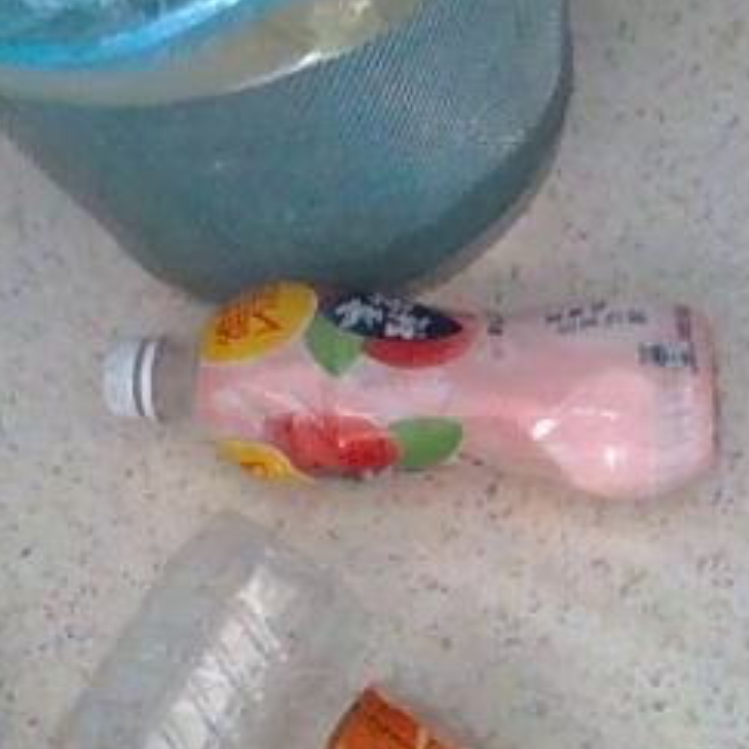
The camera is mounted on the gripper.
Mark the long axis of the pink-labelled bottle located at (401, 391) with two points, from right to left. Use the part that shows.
(716, 407) and (105, 375)
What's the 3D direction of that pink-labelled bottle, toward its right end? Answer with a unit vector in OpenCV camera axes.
(0.98, 0.04, -0.17)
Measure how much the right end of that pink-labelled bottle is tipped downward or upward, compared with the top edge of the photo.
downward by 3 deg
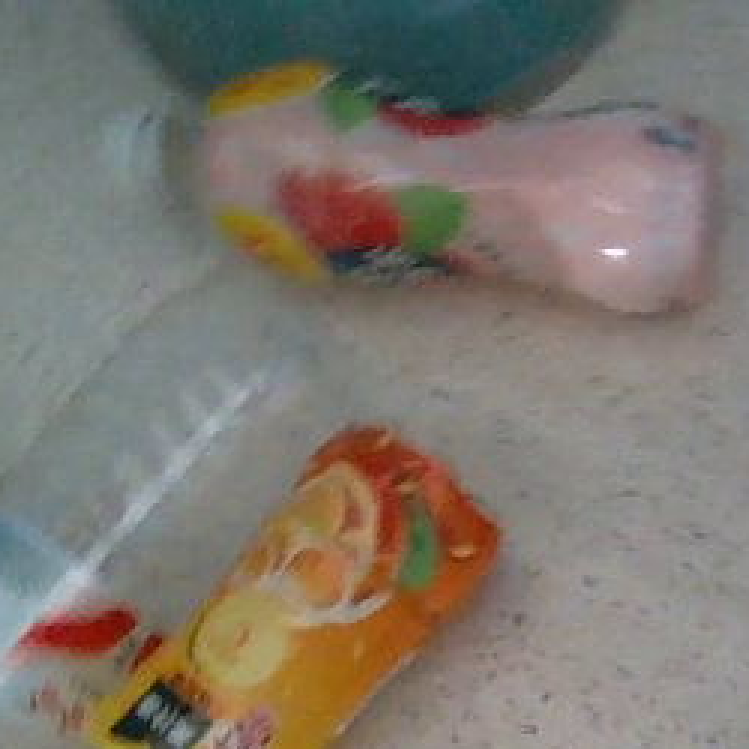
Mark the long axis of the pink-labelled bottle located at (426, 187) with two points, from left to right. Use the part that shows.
(105, 149) and (714, 222)
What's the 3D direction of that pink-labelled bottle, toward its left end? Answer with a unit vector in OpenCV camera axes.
(-0.95, -0.09, 0.31)
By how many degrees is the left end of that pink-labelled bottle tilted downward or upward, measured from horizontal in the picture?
upward by 7 deg
